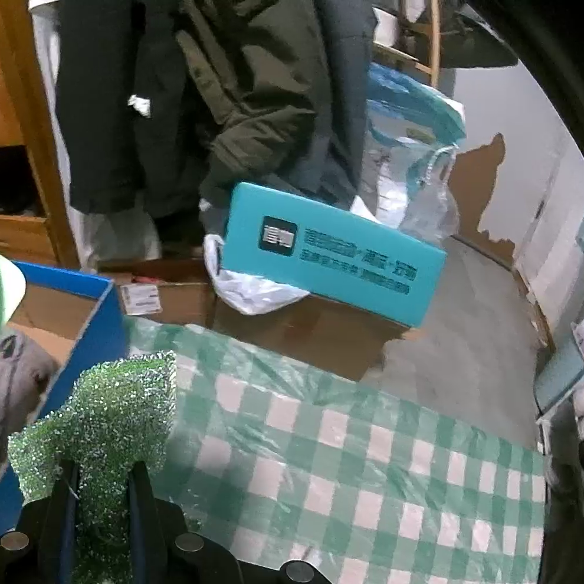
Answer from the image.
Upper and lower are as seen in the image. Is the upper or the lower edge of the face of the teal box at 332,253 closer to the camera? the upper edge
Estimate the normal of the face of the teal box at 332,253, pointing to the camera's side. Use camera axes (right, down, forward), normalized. x=0.04, y=0.41, z=-0.91
